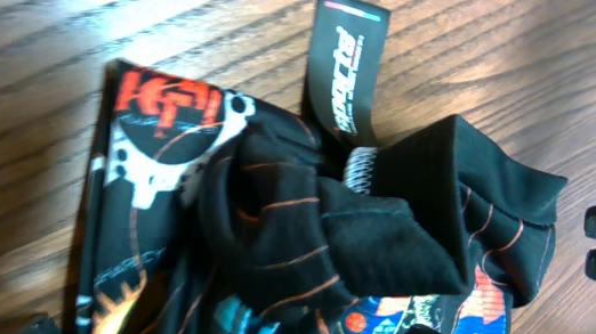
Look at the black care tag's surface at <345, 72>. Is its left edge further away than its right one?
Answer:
Nope.
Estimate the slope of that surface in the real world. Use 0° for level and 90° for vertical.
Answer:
5 degrees.
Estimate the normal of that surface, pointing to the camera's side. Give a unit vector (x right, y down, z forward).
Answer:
x=0.55, y=0.16, z=-0.82
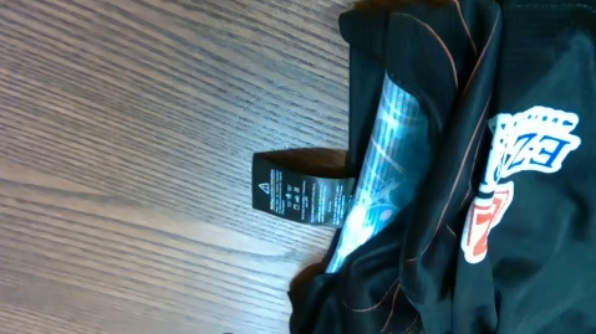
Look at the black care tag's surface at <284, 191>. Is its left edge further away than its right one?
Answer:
Yep.
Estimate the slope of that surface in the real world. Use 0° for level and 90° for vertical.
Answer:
15 degrees.
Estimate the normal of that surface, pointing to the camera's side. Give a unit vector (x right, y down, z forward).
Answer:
x=-0.40, y=0.49, z=-0.78
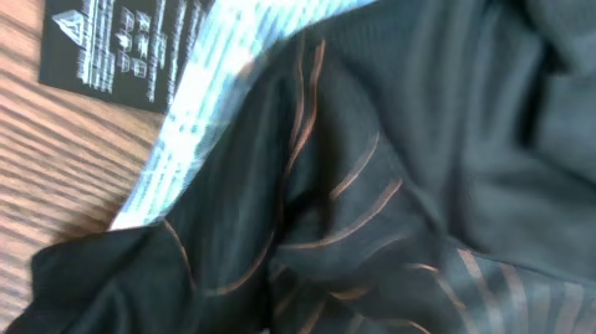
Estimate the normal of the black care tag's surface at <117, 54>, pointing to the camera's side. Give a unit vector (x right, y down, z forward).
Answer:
x=-0.01, y=0.11, z=-0.99
